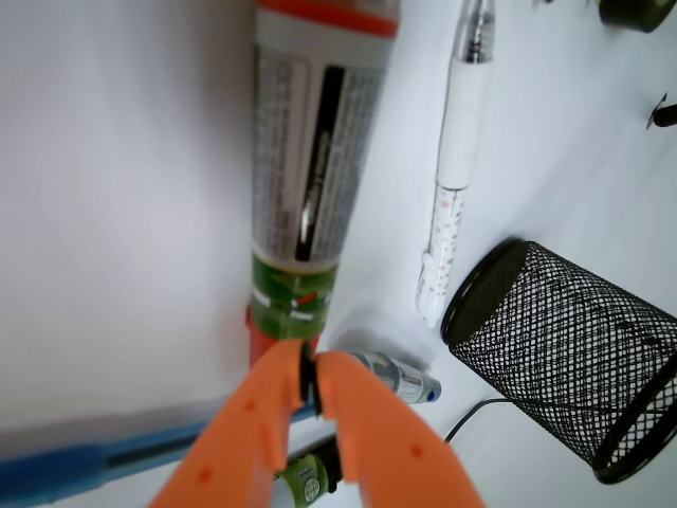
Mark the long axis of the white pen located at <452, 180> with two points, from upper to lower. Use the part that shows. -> <482, 0> and <427, 326>
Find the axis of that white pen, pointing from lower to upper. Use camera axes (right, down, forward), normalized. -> x=-0.07, y=-0.73, z=-0.67
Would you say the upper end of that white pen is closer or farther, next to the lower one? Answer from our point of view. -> closer
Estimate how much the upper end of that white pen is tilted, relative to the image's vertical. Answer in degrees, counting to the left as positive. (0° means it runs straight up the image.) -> -10
